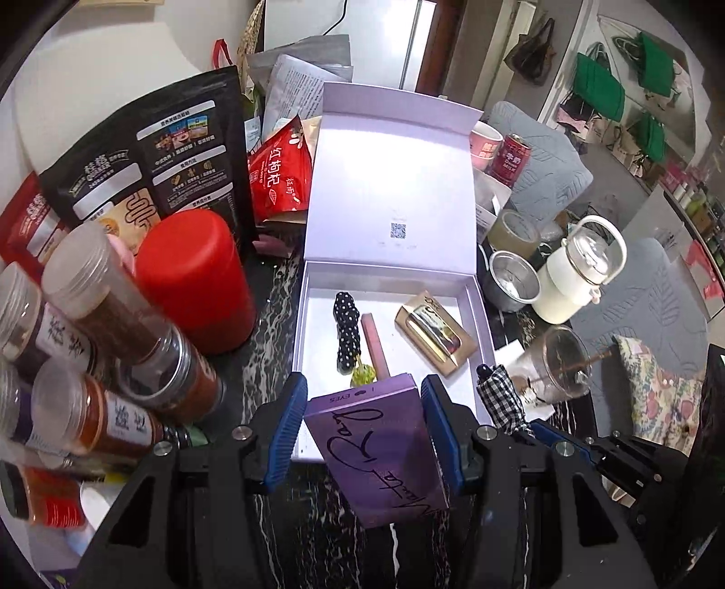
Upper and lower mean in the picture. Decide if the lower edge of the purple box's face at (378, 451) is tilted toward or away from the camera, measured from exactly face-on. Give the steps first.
Normal (right, down, forward): (0.01, 0.14, -0.99)
Result: Away from the camera

